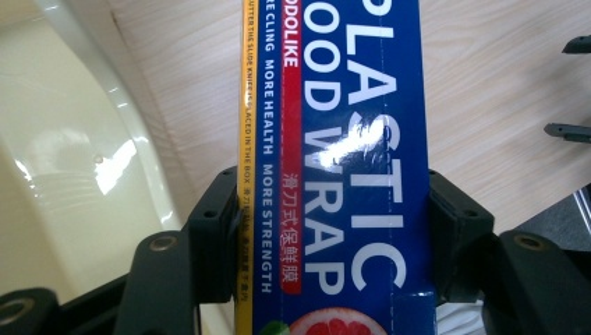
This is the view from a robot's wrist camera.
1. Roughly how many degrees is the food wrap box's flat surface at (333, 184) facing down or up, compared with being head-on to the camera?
6° up.
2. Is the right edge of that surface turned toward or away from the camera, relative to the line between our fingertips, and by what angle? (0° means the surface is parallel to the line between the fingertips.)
4° away from the camera.
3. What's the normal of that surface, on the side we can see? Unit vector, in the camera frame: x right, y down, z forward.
(0.06, -0.16, -0.98)
